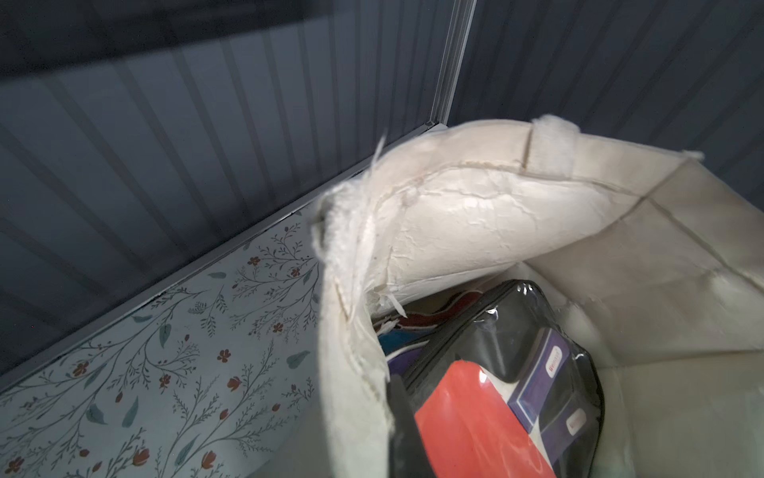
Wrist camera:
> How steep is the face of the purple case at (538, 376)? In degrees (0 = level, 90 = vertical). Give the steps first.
Normal (right, down, forward): [0.42, -0.33, -0.84]
Up: [0.08, -0.62, -0.78]
Result: 26°
